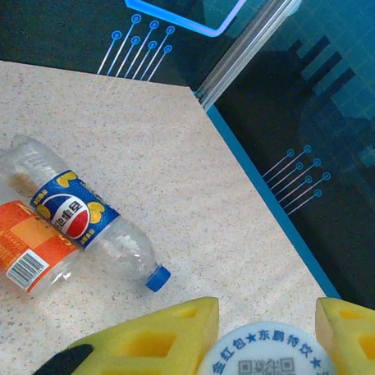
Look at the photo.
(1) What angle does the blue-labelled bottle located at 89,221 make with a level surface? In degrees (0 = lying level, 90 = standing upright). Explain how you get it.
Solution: Ends: left 1,145; right 163,285
Axis, right to left (right, down, forward): (-0.71, -0.70, -0.05)
Up: (0.52, -0.55, -0.65)
Result: 3°.
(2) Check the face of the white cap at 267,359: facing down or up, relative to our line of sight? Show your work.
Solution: Normal (right, down, forward): (-0.11, -0.83, -0.55)
Result: Up.
